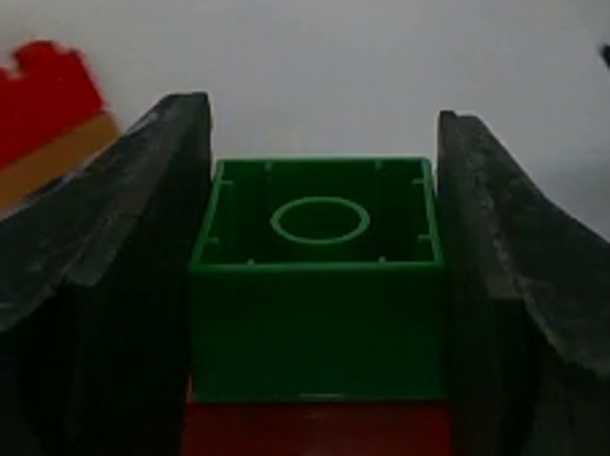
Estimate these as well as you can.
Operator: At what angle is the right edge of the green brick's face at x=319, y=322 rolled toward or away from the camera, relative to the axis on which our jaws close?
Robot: Away by 2 deg
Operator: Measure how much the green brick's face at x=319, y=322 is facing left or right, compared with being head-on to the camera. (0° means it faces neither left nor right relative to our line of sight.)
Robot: 0 deg
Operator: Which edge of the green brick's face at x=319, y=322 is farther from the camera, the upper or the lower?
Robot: Lower
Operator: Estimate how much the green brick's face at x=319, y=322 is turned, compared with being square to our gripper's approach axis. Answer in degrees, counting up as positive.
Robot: 31
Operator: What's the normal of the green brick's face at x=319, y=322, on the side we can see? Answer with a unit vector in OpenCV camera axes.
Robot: x=-0.02, y=0.52, z=-0.85
